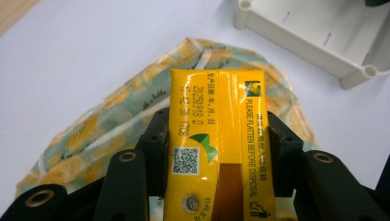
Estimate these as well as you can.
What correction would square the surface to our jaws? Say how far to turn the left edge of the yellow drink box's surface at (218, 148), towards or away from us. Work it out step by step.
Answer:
Normal (right, down, forward): (0.01, -0.30, -0.95)
Line between the fingertips: (1.00, 0.00, 0.00)
Result: Turn it away from us by 1°
